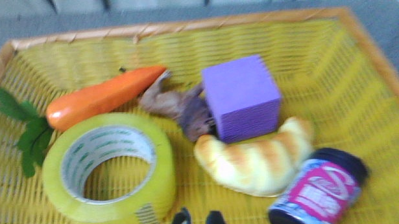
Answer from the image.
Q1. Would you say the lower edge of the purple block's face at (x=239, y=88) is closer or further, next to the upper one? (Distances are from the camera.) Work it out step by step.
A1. Normal (right, down, forward): x=-0.12, y=-0.61, z=-0.79
Result: Closer.

